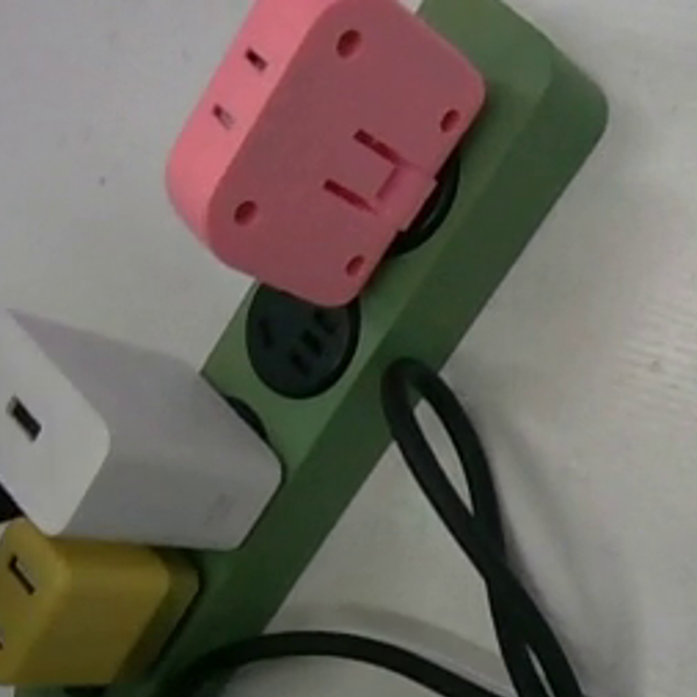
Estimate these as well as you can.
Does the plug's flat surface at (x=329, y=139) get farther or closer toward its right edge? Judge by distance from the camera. Farther.
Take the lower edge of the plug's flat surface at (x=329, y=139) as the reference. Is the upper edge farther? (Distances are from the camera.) No.
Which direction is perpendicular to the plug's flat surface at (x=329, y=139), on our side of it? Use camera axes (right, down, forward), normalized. x=0.54, y=0.55, z=-0.64
